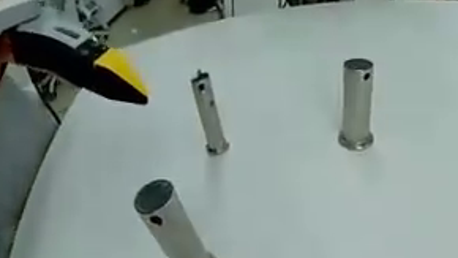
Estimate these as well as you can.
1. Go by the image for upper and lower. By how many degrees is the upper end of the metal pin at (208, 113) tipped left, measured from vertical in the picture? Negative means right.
15
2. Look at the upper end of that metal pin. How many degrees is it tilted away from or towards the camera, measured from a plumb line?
Towards by 1 deg
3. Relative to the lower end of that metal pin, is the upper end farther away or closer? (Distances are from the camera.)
Closer
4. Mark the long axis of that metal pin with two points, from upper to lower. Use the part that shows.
(198, 72) and (219, 154)
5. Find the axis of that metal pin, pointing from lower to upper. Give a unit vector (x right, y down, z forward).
[-0.20, -0.80, -0.57]
